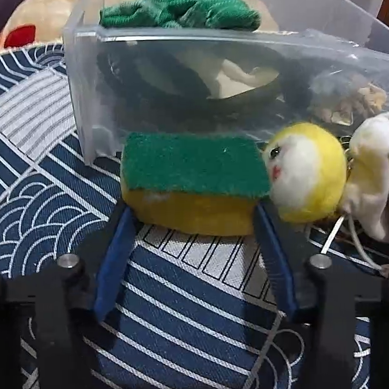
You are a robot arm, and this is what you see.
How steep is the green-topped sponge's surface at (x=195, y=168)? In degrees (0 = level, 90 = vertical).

3 degrees

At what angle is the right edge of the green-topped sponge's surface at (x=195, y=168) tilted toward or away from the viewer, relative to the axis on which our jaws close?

6 degrees away

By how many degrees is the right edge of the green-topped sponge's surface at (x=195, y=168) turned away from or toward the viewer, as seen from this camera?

8 degrees away

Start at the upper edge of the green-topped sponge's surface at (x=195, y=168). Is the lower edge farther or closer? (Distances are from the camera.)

closer

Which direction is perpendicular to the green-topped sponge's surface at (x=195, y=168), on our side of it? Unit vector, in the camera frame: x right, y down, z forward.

(0.11, -0.51, -0.85)

